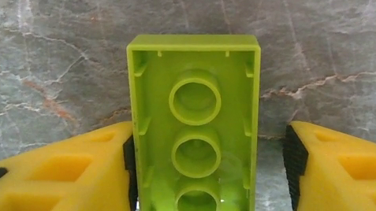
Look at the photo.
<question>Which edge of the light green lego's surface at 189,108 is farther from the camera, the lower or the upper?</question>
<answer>the lower edge</answer>
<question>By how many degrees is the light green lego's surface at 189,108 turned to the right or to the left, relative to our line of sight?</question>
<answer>to the left by 4°</answer>
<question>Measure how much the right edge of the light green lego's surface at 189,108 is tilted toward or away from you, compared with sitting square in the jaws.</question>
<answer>away from me by 1°</answer>
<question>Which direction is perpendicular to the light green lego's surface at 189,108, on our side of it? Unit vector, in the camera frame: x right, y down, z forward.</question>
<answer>x=-0.07, y=0.49, z=-0.87</answer>
